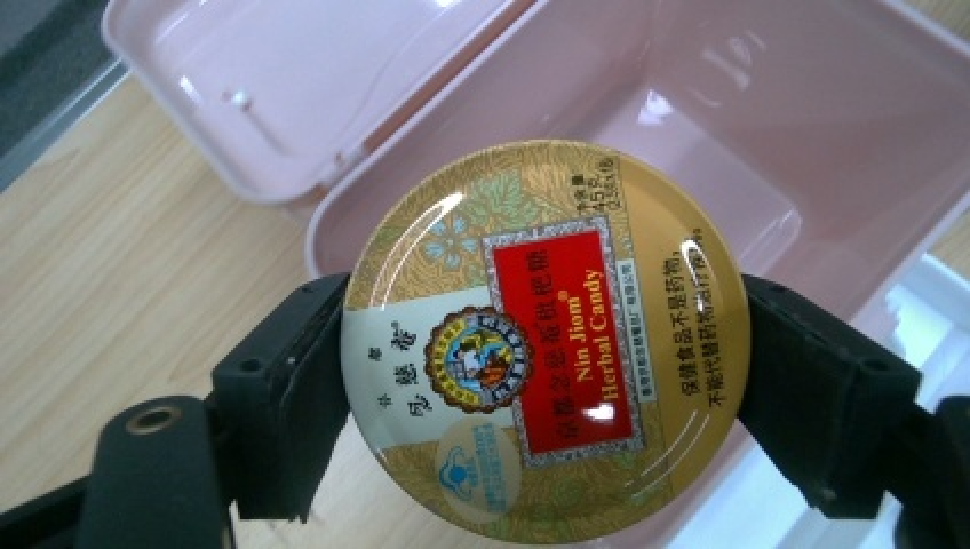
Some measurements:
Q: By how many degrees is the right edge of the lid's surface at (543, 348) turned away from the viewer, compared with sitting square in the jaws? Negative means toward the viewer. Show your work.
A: Normal (right, down, forward): [-0.02, 0.01, -1.00]
Line between the fingertips: [1.00, 0.00, 0.00]
Result: -1
